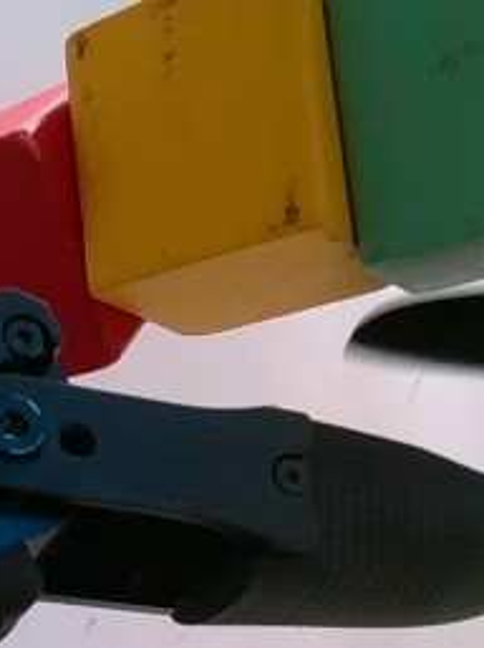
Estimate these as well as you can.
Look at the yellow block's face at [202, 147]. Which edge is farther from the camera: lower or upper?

the upper edge

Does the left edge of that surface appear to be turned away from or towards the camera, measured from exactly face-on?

away from the camera

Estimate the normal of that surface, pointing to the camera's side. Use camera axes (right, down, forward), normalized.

(-0.33, -0.22, -0.92)

